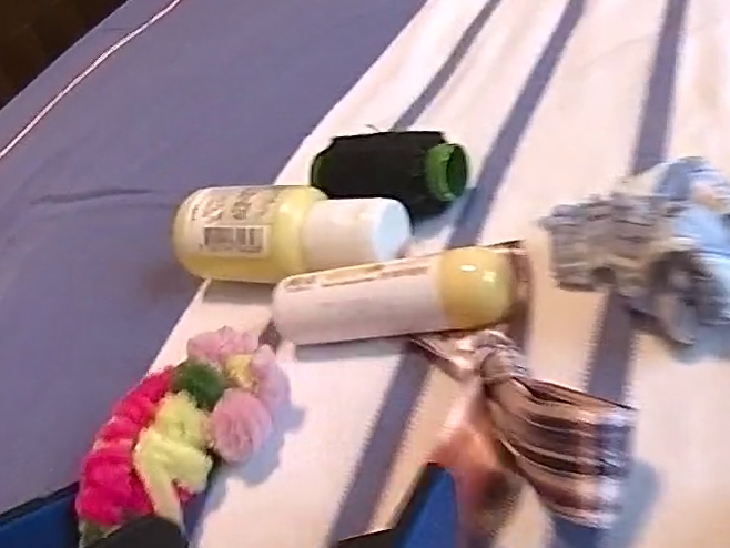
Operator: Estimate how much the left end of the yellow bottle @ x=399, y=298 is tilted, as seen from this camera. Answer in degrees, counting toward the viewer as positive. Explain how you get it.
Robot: Ends: left x=272, y=314; right x=527, y=283
Axis, right to left (right, down, forward): (-0.89, 0.12, 0.43)
Result: -24
